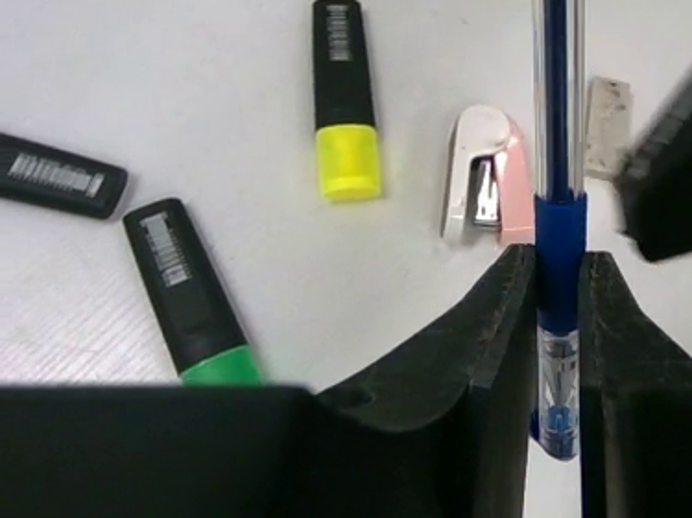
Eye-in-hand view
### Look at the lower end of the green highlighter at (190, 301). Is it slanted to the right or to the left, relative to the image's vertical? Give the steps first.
Ends: lower (230, 397); upper (149, 205)
Result: Right

